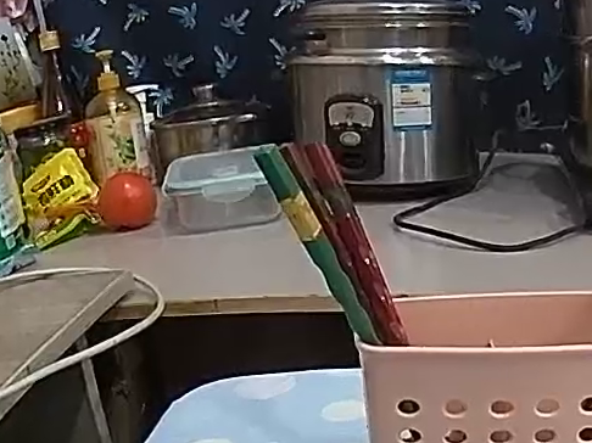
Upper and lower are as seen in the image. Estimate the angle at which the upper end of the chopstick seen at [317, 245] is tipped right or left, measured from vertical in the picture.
29° left
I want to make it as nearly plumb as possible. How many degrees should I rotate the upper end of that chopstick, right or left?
Turn it 20° right
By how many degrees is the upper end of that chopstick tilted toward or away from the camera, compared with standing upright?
15° toward
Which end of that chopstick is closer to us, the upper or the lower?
Upper
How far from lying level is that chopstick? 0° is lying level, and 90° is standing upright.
66°
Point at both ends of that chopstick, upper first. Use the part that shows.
[262, 146] and [372, 345]
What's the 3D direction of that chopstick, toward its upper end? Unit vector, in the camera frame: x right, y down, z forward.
[-0.43, -0.78, -0.46]
